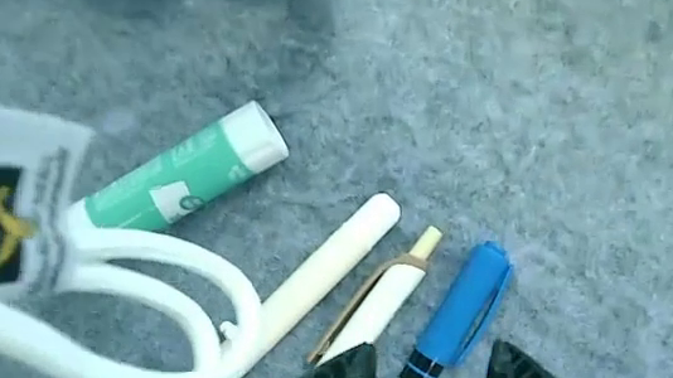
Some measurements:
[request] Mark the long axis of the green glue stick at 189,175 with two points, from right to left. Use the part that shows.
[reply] 275,125 and 96,229
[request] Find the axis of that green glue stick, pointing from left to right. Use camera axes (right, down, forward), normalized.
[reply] [0.86, -0.51, -0.06]
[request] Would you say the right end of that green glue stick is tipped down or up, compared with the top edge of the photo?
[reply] Up.
